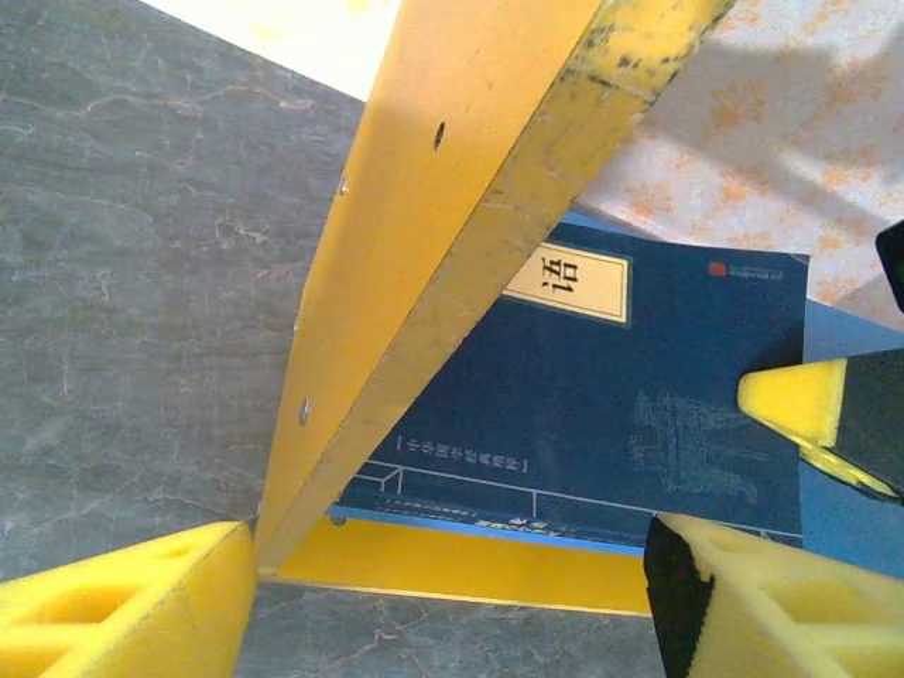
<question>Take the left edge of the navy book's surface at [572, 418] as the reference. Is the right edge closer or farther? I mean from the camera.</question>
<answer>farther</answer>
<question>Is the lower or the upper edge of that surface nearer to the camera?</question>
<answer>the lower edge</answer>
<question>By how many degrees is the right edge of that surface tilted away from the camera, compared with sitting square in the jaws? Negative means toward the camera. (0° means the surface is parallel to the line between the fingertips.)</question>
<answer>17</answer>
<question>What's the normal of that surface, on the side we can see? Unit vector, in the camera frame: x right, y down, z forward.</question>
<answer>x=0.27, y=-0.38, z=-0.89</answer>
